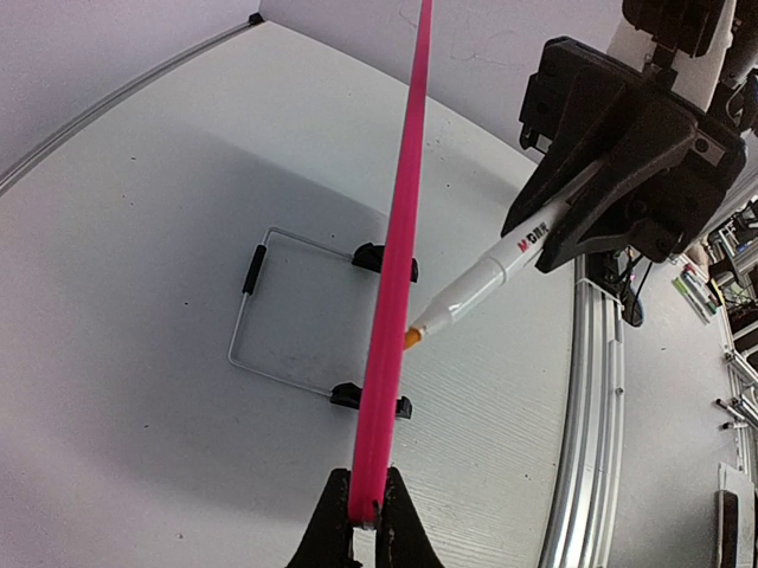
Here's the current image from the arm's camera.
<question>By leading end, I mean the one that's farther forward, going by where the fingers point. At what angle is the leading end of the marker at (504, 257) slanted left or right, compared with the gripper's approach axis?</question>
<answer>51 degrees right</answer>
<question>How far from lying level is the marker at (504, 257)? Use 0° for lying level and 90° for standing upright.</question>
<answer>12 degrees</answer>
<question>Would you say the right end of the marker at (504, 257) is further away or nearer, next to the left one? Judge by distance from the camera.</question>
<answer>further away</answer>
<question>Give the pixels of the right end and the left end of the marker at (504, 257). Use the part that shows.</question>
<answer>(600, 162) and (404, 347)</answer>
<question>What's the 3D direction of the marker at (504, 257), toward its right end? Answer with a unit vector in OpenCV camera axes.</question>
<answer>(0.73, -0.55, 0.41)</answer>
